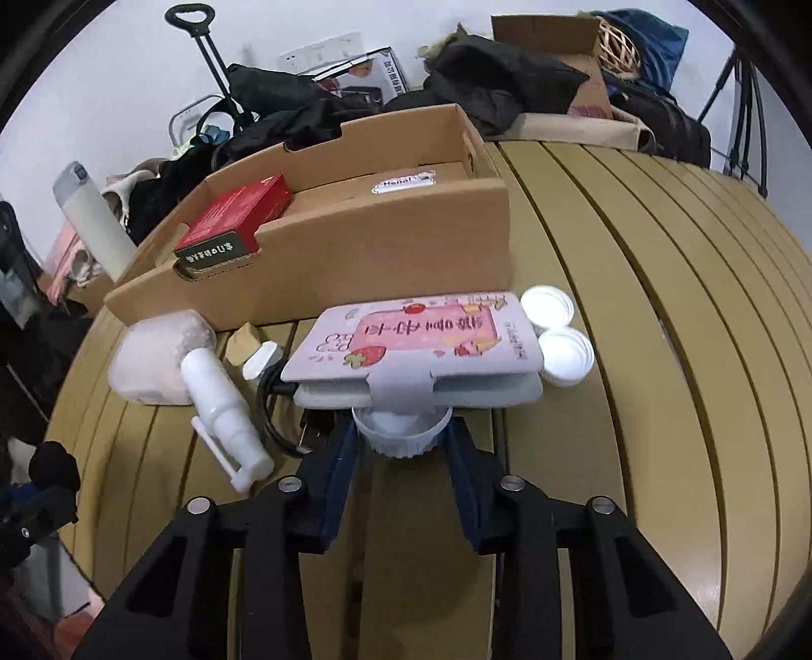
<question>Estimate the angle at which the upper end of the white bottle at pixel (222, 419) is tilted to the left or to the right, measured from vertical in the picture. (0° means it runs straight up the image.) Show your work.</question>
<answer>Ends: upper (193, 350); lower (258, 484)
Result: left by 26 degrees</answer>
